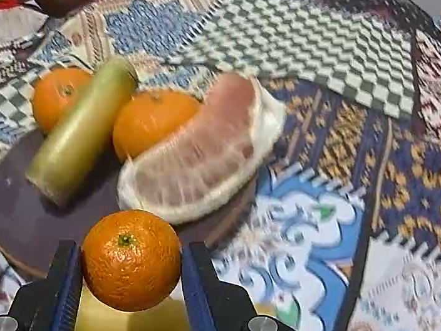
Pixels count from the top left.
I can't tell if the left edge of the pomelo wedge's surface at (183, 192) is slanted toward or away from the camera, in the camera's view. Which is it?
toward the camera
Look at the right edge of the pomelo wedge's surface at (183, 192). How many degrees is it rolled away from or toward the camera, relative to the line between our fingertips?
4° away from the camera
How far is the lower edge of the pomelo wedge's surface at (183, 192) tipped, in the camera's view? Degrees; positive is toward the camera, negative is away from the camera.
3
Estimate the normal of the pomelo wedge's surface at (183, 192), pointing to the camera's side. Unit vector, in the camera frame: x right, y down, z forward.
(0.30, -0.12, -0.95)
